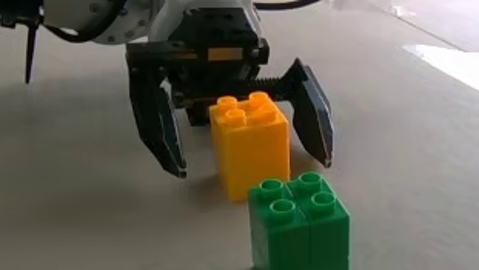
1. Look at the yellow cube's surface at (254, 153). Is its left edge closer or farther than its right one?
Closer.
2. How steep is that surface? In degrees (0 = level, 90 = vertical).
87°.
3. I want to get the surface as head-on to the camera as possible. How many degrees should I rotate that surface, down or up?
Turn it up by 30°.
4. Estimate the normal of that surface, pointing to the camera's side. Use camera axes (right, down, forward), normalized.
(0.22, 0.46, -0.86)
